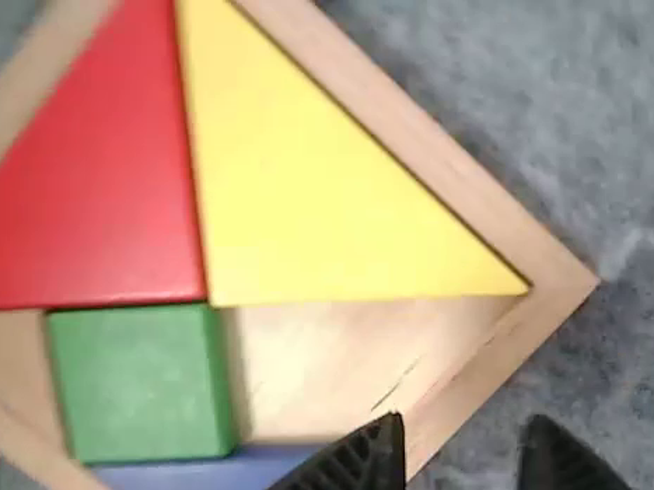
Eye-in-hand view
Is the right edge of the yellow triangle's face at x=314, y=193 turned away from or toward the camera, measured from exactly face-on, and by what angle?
12° toward the camera.
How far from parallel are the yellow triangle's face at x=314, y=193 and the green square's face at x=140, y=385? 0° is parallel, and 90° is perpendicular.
1°.
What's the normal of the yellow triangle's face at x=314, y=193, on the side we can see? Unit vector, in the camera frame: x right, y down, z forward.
(-0.20, 0.09, -0.98)
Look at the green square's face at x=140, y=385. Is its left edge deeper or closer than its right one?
Deeper.
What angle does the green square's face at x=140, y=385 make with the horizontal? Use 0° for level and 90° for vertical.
1°.
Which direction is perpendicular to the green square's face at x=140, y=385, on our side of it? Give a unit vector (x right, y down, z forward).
(-0.19, 0.06, -0.98)
